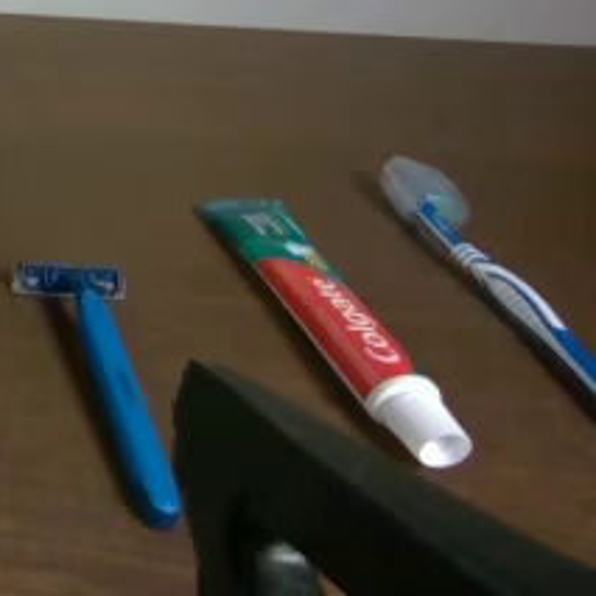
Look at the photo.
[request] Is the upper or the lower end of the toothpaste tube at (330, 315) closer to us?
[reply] Lower.
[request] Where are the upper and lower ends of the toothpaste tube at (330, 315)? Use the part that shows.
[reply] (226, 190) and (456, 463)
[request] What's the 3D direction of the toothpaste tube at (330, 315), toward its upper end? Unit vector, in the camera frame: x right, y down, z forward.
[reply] (-0.40, -0.59, 0.70)
